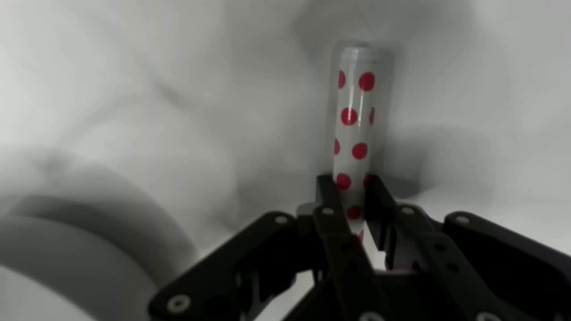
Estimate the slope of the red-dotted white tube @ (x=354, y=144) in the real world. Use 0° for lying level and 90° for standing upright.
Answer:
6 degrees
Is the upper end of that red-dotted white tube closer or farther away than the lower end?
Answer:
Closer
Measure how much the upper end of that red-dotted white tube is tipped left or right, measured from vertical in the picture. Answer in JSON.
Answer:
{"direction": "right", "degrees": 3}
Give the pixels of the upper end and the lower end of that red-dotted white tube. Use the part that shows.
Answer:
(x=359, y=45) and (x=349, y=239)
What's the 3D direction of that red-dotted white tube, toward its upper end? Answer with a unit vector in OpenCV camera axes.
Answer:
(0.00, -0.97, -0.24)
